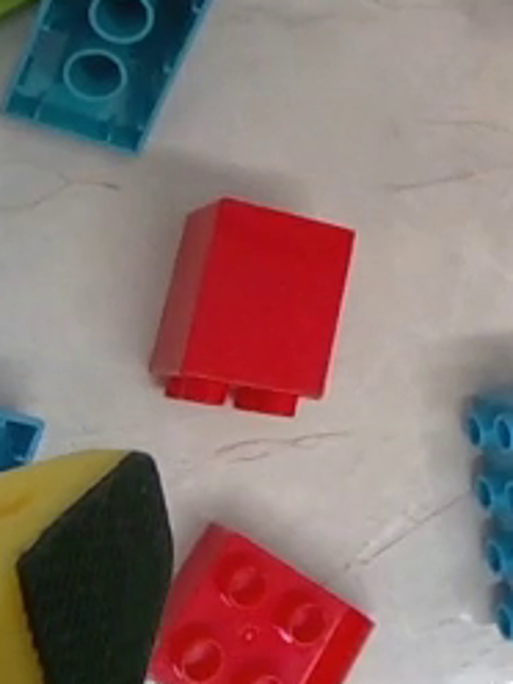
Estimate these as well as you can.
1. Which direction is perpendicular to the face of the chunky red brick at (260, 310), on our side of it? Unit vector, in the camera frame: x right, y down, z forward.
[0.29, 0.01, -0.96]
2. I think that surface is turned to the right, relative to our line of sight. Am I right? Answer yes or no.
Yes
